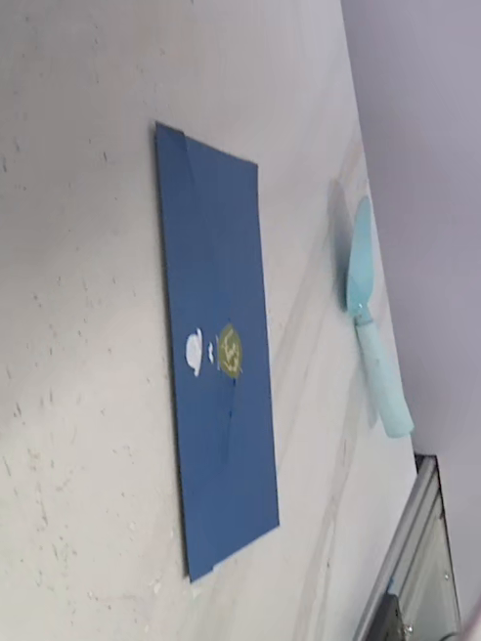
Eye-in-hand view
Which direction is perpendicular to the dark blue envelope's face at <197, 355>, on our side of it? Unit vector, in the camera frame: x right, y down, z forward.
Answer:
[0.87, -0.08, -0.48]
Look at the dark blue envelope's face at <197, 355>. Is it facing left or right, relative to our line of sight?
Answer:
right
